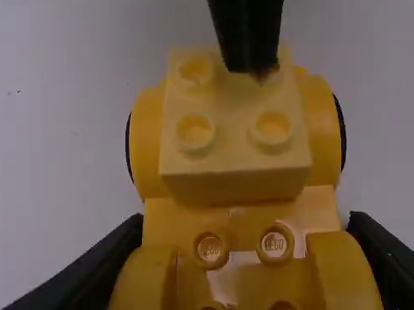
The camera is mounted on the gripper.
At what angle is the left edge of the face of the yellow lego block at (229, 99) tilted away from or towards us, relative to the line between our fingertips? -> Away from us by 1°.
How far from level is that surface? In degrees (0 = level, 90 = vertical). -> 5°.
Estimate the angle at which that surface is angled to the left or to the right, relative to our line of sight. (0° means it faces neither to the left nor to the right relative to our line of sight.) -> To the left by 4°.
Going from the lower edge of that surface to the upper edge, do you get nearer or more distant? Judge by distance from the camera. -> More distant.
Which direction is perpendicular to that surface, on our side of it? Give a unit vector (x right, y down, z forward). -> (-0.14, -0.27, -0.95)
